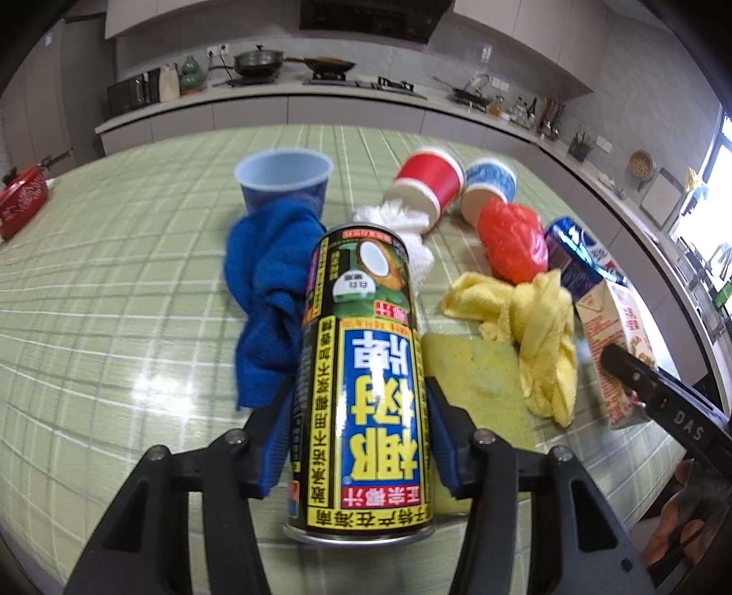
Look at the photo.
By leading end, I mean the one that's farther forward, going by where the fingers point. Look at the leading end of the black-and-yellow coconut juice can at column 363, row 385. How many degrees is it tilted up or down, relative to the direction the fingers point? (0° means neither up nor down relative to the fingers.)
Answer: 43 degrees up
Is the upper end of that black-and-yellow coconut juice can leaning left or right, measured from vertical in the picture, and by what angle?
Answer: 1 degree left
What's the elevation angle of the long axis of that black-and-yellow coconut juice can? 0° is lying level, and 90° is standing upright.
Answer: 6 degrees
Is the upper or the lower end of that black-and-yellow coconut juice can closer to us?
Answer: lower
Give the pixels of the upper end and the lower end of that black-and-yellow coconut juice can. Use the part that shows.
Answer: column 359, row 223 and column 366, row 544
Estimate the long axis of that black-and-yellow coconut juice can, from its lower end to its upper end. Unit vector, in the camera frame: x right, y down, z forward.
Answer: x=-0.03, y=-0.82, z=0.57
